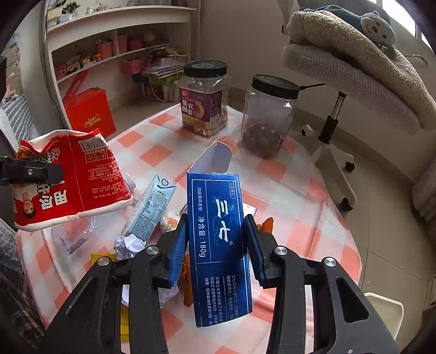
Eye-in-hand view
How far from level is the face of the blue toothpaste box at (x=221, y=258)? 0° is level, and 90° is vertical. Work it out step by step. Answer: Normal (right, down, forward): [0.21, -0.41, -0.89]
Up: [0.04, -0.66, -0.75]
Result: 19 degrees
